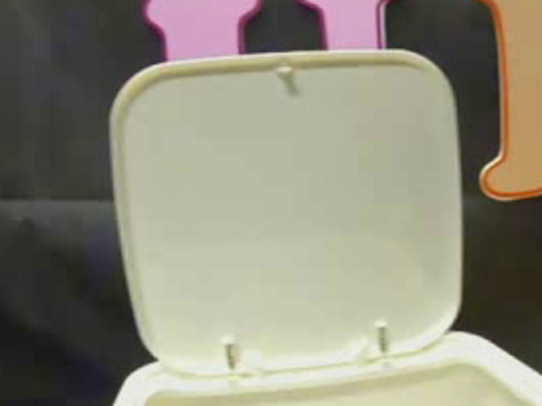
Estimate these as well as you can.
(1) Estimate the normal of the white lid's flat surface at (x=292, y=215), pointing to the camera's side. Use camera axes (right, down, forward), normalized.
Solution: x=0.10, y=0.18, z=-0.98
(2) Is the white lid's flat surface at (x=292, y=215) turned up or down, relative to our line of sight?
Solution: Down.
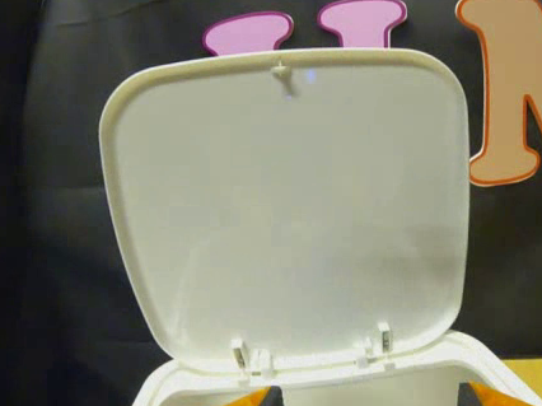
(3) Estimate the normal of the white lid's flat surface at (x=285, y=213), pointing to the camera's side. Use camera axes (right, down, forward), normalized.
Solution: x=-0.01, y=0.24, z=-0.97
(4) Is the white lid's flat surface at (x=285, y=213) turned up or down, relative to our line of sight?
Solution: Down.
